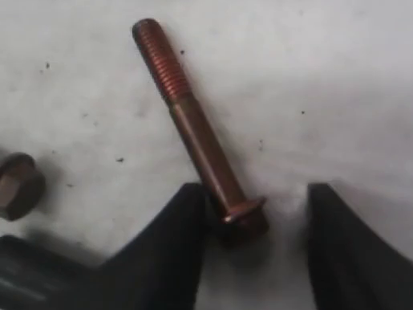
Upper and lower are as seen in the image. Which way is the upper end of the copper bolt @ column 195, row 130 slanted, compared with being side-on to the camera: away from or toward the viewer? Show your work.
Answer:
Ends: upper column 141, row 19; lower column 248, row 241
Axis, lower to upper (right, down, forward): [-0.43, -0.89, 0.12]
Result: Away from the viewer
